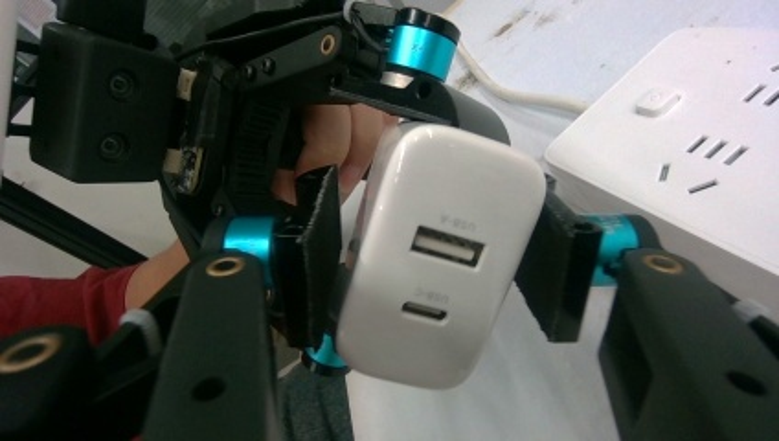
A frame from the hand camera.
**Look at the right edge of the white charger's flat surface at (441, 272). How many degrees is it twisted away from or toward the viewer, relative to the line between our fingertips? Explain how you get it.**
Normal (right, down, forward): (0.03, 0.20, -0.98)
Line between the fingertips: (1.00, 0.01, 0.01)
Result: 2° away from the viewer

